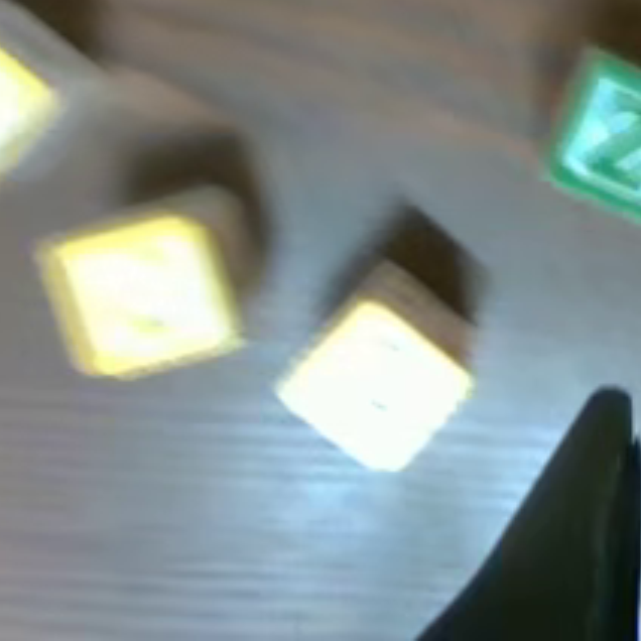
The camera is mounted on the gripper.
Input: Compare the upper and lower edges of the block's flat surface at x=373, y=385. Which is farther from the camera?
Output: The lower edge.
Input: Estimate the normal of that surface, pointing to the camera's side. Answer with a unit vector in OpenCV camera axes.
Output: (-0.18, 0.32, -0.93)
